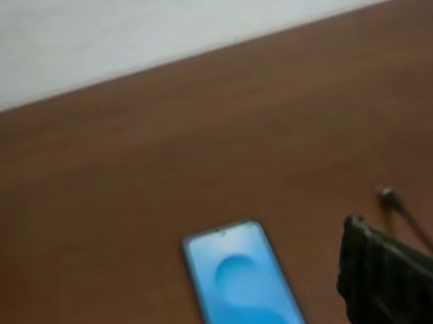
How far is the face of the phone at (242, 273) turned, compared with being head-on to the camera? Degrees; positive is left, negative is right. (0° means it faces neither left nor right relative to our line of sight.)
1
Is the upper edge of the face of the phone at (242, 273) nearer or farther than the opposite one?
farther
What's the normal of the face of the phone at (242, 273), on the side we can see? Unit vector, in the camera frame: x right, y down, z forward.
[-0.06, -0.60, -0.79]
